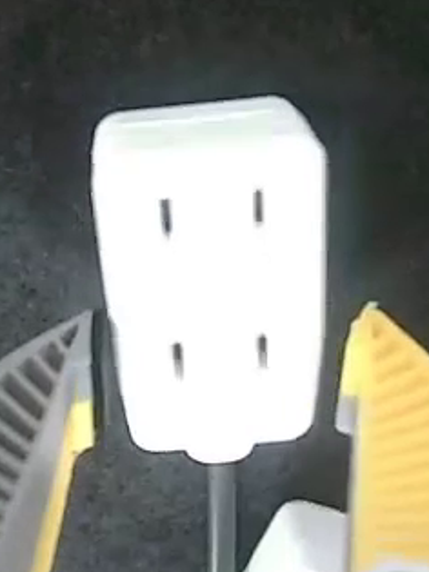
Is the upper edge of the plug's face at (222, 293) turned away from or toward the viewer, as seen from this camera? toward
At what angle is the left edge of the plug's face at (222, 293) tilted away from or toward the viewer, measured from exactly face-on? 7° toward
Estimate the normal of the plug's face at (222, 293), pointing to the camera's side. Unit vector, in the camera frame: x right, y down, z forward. x=0.09, y=0.49, z=-0.87
